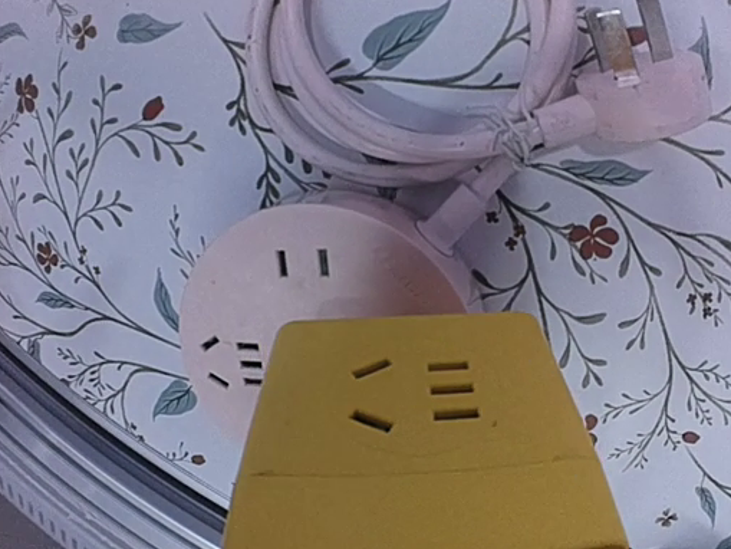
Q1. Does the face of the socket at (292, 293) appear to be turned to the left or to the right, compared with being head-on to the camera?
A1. to the left

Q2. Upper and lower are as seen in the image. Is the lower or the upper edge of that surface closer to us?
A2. the upper edge

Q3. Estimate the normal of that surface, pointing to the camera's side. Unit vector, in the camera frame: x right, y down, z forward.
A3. (-0.24, 0.28, -0.93)

